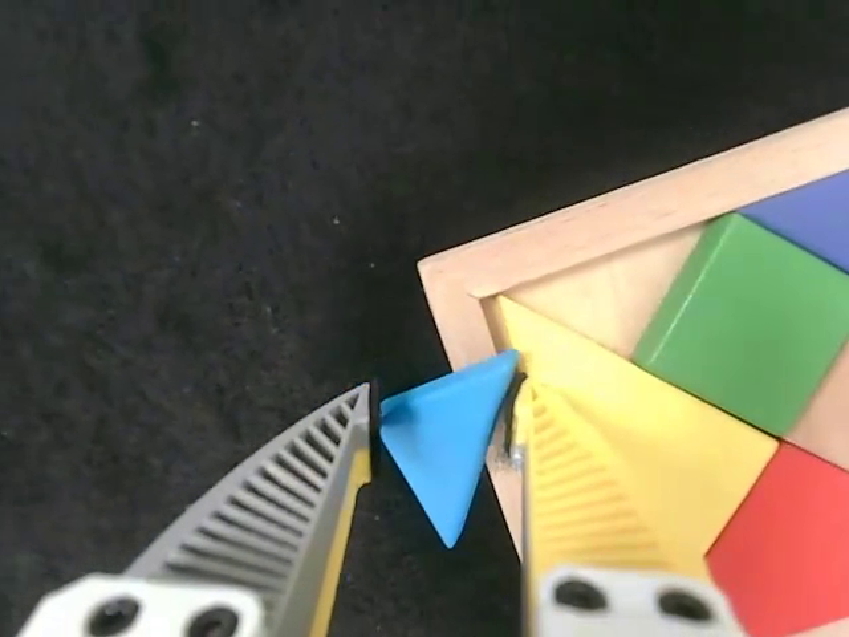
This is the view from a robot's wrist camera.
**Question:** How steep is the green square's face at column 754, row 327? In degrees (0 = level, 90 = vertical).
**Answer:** 3°

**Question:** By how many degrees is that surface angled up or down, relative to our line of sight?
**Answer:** 18° down

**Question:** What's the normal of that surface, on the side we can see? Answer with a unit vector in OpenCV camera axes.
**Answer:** [0.00, 0.26, -0.97]

